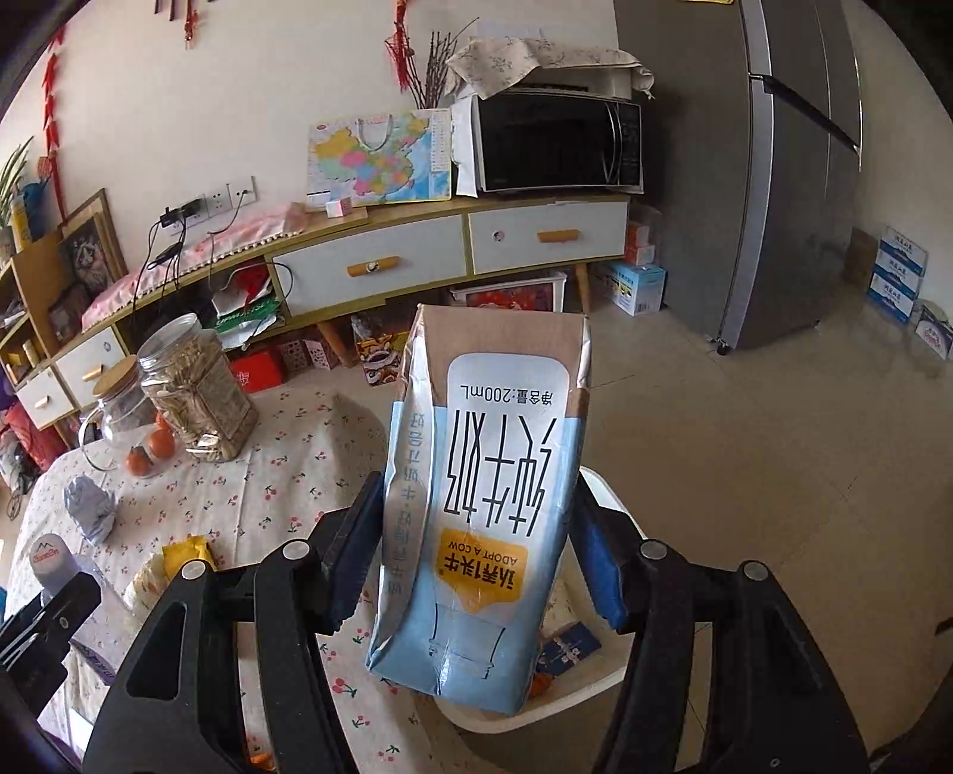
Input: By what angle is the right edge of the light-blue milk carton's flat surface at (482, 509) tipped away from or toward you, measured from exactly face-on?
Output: toward by 11°
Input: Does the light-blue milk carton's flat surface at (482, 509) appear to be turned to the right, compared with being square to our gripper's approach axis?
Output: no
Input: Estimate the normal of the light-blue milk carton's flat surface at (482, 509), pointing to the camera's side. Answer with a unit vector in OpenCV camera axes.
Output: [-0.21, -0.25, -0.95]
